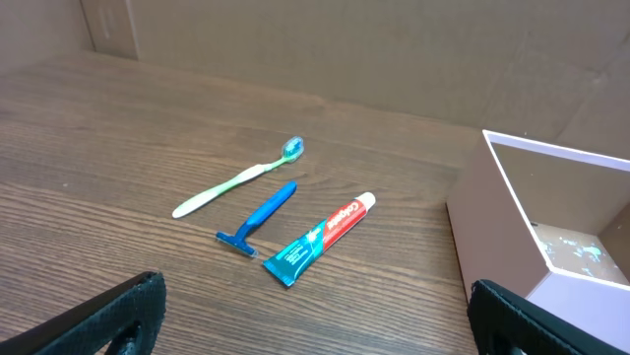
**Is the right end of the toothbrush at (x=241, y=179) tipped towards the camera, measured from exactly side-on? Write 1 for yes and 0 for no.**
0

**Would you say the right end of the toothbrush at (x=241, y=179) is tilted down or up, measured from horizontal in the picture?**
up

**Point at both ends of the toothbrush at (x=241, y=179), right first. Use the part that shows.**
(x=306, y=146) and (x=171, y=214)

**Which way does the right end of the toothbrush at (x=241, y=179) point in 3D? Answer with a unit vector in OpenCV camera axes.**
(0.65, -0.39, 0.65)

